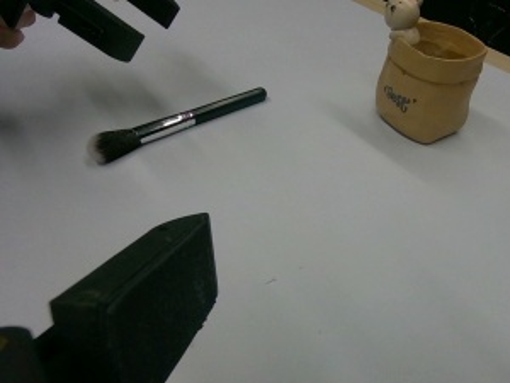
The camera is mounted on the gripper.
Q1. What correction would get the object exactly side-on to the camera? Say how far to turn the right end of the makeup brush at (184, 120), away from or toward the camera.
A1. Turn it 18° toward the camera

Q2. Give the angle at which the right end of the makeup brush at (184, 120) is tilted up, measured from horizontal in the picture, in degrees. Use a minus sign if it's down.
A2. 19

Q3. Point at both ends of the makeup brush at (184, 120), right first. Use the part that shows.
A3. (266, 92) and (89, 153)

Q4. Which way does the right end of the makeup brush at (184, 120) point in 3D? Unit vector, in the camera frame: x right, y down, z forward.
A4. x=0.82, y=-0.44, z=0.37

